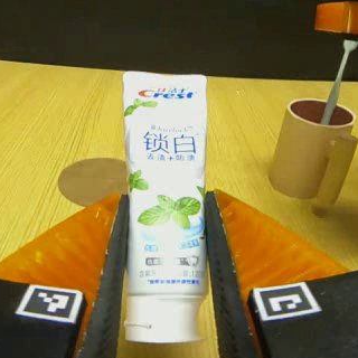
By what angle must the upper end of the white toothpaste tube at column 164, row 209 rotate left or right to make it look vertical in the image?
0°

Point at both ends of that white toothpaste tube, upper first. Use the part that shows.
column 163, row 71 and column 165, row 342

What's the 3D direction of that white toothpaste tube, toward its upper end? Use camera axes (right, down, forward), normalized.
(-0.02, -1.00, 0.09)

